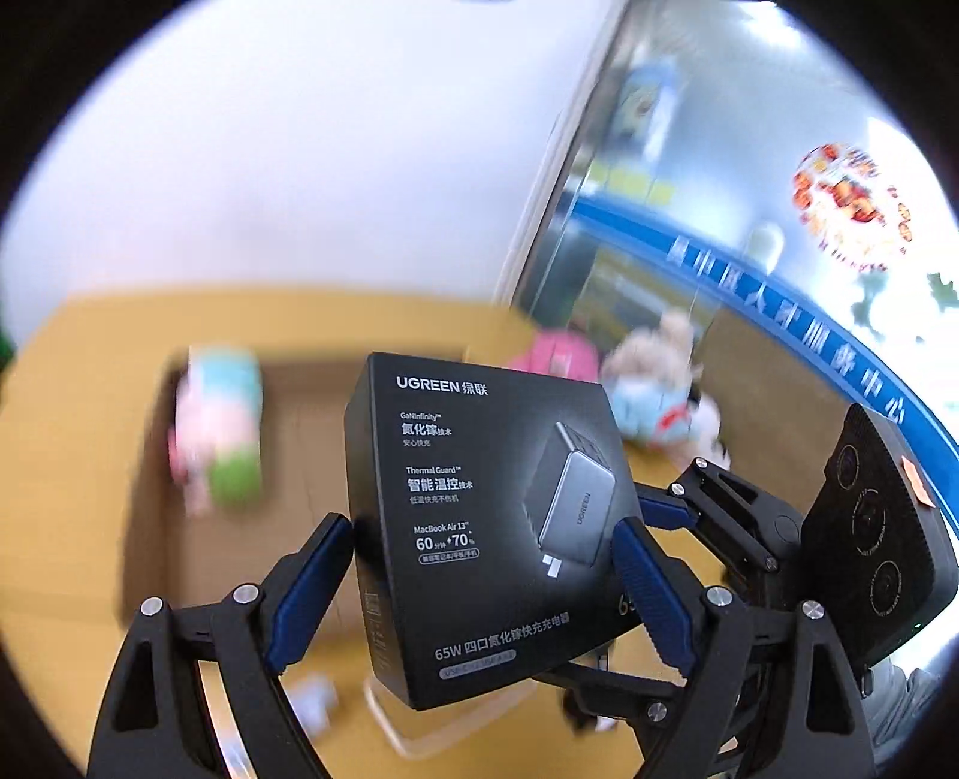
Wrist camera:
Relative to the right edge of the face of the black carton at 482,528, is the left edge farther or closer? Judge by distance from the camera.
closer

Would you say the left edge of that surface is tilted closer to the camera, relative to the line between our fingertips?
yes

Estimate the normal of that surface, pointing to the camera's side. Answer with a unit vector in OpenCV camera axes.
x=0.45, y=-0.41, z=-0.79

